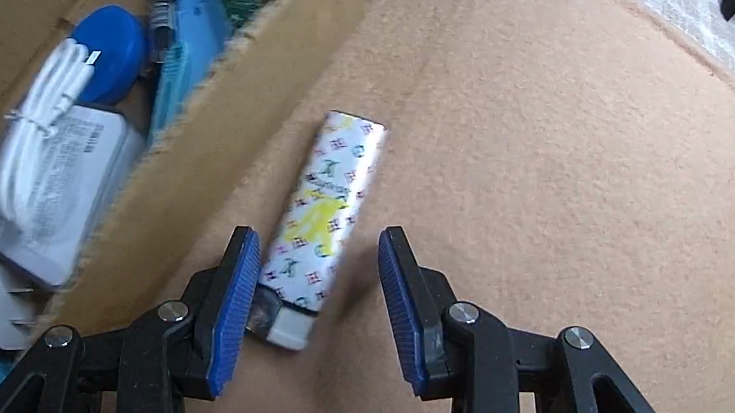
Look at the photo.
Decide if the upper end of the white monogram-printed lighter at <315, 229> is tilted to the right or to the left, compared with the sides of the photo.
right
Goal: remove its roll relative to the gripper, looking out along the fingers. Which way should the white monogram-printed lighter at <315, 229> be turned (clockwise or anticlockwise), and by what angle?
turn it 26° anticlockwise
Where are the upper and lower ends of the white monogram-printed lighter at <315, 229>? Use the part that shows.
<361, 117> and <267, 341>
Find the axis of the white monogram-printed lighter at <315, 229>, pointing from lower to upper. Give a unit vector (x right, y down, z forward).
(0.35, -0.92, 0.20)
